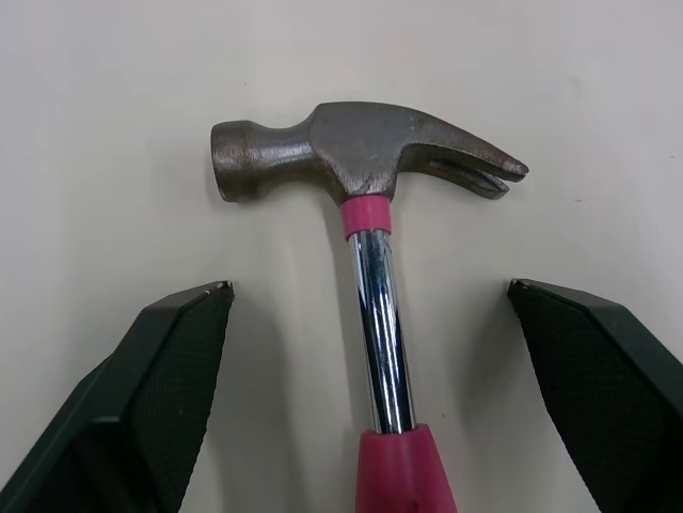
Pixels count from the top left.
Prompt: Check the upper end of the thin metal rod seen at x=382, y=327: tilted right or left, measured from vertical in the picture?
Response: Left.

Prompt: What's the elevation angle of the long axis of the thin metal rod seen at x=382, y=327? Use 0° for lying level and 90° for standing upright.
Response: 7 degrees.

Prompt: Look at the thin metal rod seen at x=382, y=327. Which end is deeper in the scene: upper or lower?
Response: Upper.

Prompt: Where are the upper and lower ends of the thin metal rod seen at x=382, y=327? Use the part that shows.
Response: x=368, y=230 and x=397, y=432

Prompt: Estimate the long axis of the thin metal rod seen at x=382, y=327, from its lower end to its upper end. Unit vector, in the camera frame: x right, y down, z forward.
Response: [-0.11, -0.92, 0.37]

